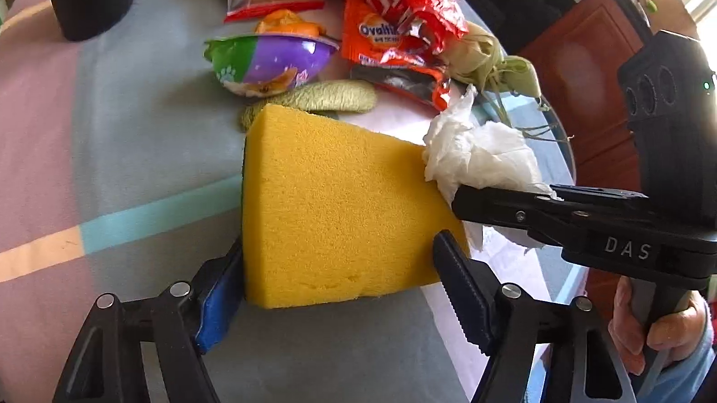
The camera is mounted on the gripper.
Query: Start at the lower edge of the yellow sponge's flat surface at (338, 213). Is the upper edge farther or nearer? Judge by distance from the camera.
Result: farther
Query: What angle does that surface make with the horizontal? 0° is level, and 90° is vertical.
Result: 9 degrees
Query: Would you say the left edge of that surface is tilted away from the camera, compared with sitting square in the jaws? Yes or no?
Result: no
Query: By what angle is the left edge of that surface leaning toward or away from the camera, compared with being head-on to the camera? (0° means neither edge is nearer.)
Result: toward by 28 degrees
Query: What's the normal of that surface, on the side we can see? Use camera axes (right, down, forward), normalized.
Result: x=0.53, y=-0.23, z=-0.82
